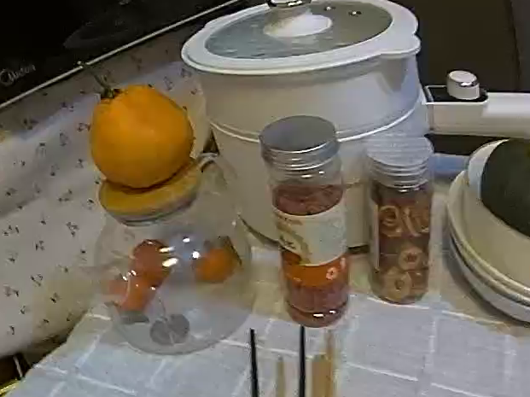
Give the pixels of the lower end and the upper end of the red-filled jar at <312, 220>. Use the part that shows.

<318, 325> and <296, 115>

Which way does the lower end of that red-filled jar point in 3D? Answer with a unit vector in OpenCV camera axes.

(0.14, 0.89, 0.44)

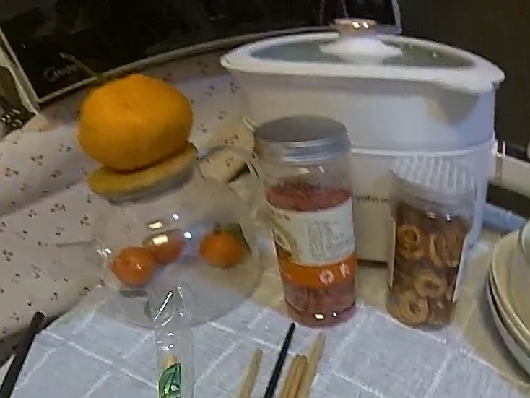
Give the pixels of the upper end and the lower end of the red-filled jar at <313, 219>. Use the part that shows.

<292, 116> and <326, 325>

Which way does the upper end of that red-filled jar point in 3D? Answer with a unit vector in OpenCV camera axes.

(-0.18, -0.91, -0.37)

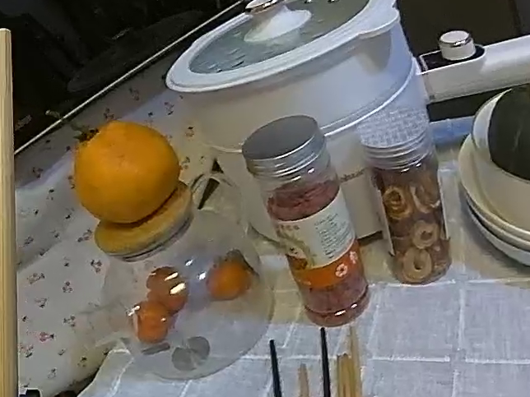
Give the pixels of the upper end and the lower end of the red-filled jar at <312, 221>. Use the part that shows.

<274, 120> and <342, 324>

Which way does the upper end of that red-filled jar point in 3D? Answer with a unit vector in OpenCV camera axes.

(-0.34, -0.84, -0.42)

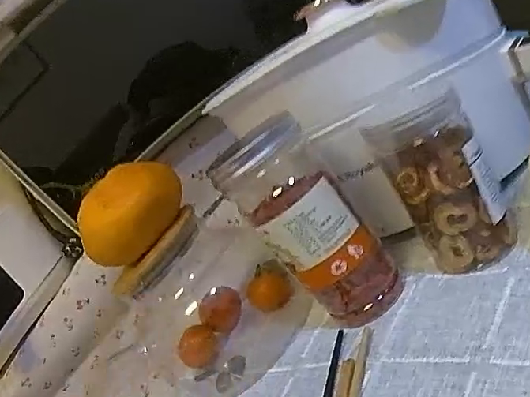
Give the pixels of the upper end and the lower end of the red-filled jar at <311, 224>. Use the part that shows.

<242, 138> and <382, 314>

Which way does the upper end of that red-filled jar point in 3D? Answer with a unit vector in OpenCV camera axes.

(-0.62, -0.76, -0.19)

